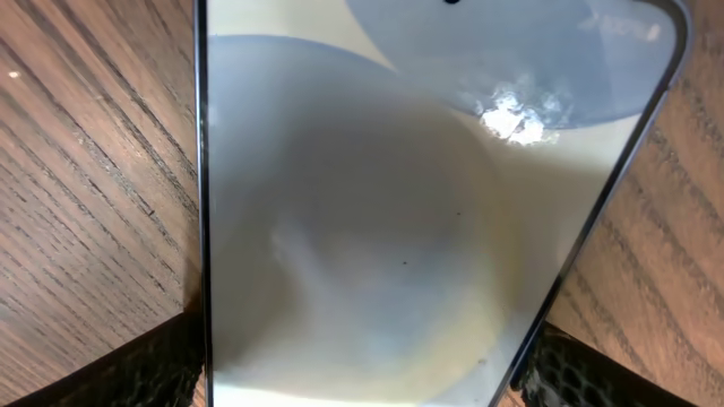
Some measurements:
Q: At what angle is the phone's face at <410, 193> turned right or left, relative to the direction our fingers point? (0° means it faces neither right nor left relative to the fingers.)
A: 0 degrees
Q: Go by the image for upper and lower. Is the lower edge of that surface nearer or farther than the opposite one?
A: farther
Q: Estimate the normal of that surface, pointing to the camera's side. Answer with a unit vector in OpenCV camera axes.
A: (-0.01, 0.42, -0.91)
